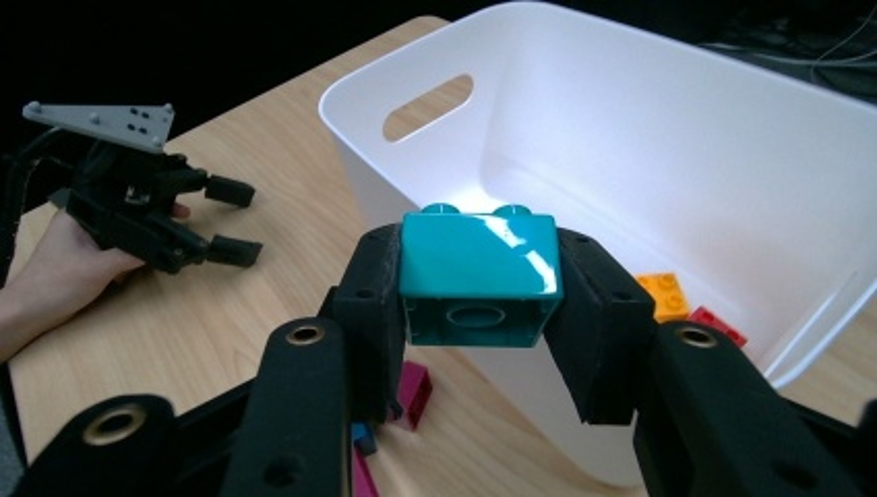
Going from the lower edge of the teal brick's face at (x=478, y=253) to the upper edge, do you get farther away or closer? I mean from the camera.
Farther away.
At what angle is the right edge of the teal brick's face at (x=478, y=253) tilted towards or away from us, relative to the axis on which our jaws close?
Towards by 4°.
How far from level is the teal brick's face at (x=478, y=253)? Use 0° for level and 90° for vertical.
13°.
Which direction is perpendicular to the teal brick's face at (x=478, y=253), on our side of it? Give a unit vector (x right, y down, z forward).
[-0.06, -0.46, -0.88]
